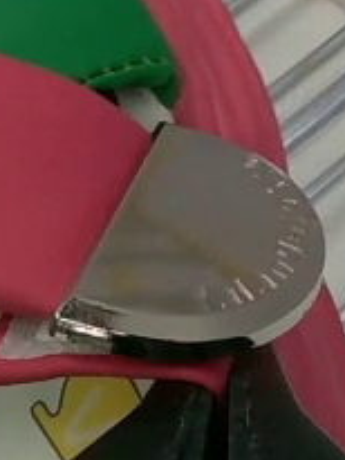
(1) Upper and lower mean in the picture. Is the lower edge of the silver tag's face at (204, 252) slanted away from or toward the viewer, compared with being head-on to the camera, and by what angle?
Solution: Toward by 42°
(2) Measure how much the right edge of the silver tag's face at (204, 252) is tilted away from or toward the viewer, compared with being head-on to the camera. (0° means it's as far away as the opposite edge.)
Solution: Away by 6°
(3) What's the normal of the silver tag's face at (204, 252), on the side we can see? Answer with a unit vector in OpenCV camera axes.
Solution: x=0.05, y=-0.68, z=-0.73
